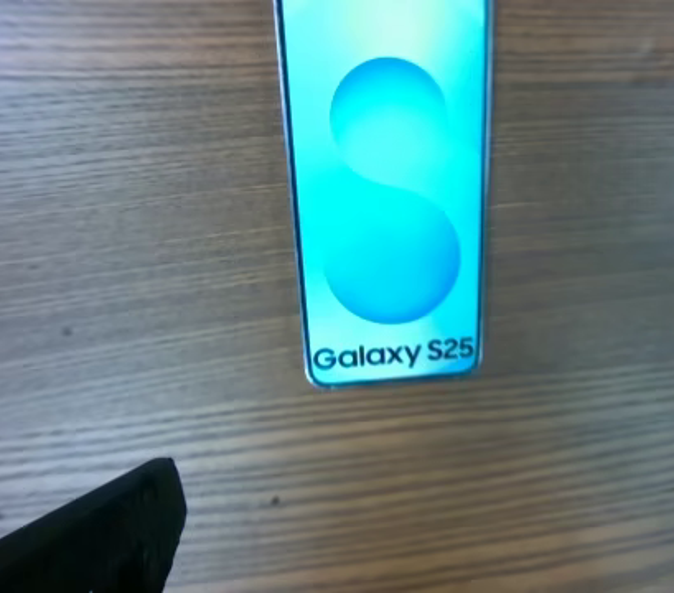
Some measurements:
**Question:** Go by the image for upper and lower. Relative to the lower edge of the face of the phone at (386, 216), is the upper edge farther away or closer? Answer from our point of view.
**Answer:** closer

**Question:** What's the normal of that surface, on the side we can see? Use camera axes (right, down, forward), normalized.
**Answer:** x=0.04, y=0.37, z=-0.93

